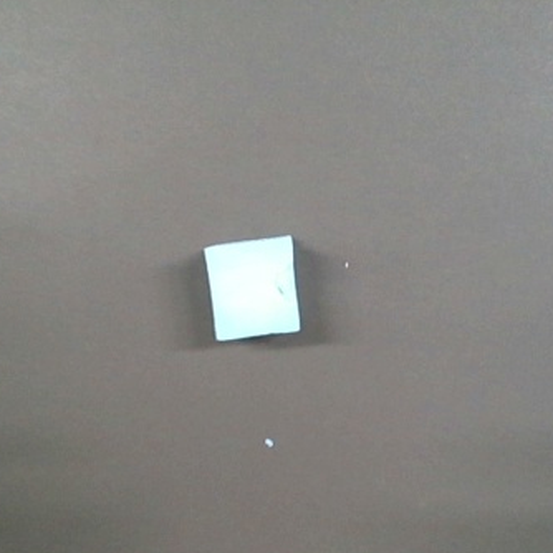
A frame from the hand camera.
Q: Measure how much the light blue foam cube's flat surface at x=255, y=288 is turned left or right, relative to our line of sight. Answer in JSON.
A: {"direction": "right", "degrees": 2}
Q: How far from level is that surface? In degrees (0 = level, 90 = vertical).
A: 3 degrees
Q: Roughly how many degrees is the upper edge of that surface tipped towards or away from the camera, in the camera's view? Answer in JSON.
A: {"direction": "towards", "degrees": 3}
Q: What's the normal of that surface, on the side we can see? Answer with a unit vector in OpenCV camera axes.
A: x=0.06, y=0.04, z=-1.00
